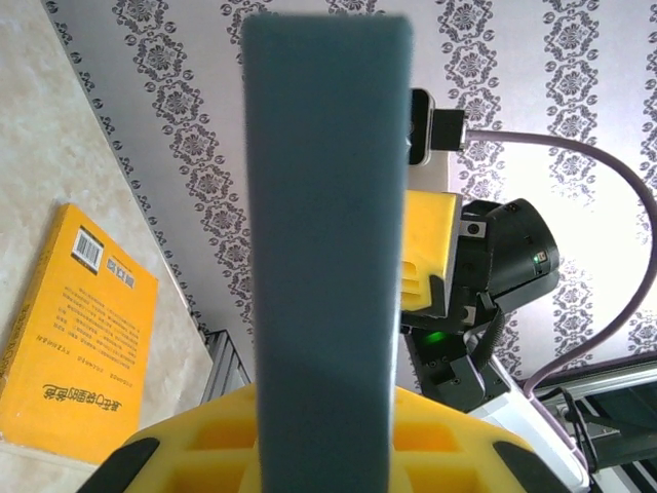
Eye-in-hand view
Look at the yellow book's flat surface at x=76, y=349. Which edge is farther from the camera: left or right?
Right
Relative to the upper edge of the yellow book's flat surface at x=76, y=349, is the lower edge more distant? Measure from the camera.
No
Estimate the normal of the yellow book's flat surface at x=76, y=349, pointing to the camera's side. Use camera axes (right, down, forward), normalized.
x=0.96, y=-0.27, z=-0.10
